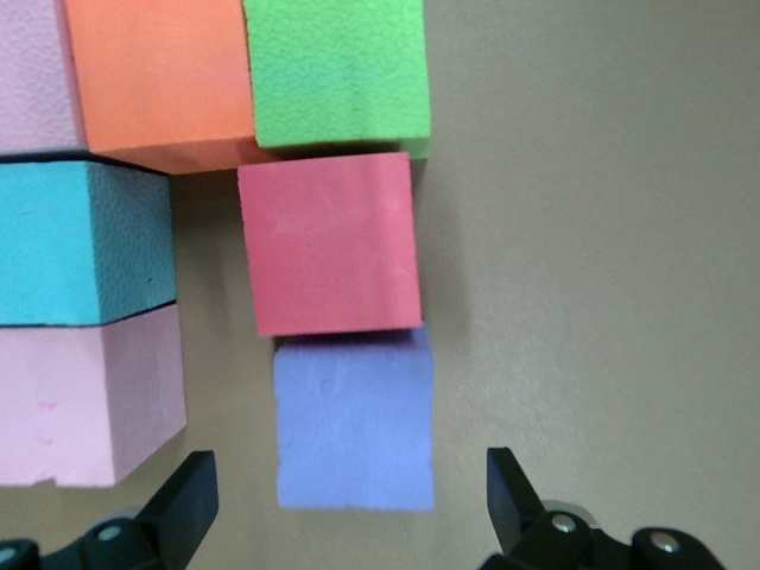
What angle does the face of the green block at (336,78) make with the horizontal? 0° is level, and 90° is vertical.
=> 1 degree
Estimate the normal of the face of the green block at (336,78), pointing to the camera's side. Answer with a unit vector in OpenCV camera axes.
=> [-0.04, 0.12, -0.99]
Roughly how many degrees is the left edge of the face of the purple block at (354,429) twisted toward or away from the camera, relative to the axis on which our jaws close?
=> 1 degree away from the camera
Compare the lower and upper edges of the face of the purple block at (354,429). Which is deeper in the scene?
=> The lower edge
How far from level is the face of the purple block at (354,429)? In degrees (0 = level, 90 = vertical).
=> 2 degrees
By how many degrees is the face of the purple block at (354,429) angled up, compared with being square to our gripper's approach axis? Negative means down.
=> 0
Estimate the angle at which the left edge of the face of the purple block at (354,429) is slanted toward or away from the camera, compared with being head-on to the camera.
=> 4 degrees away from the camera
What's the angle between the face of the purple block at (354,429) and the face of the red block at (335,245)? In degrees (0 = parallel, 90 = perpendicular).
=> 3 degrees
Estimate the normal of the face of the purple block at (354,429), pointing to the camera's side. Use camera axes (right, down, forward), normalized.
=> [-0.02, 0.12, -0.99]
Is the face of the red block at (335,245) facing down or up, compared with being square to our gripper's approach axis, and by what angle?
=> 3 degrees down
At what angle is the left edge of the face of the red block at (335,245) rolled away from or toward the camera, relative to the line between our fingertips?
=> 2 degrees away from the camera
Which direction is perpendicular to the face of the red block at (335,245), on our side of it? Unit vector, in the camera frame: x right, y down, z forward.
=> [-0.02, 0.17, -0.98]
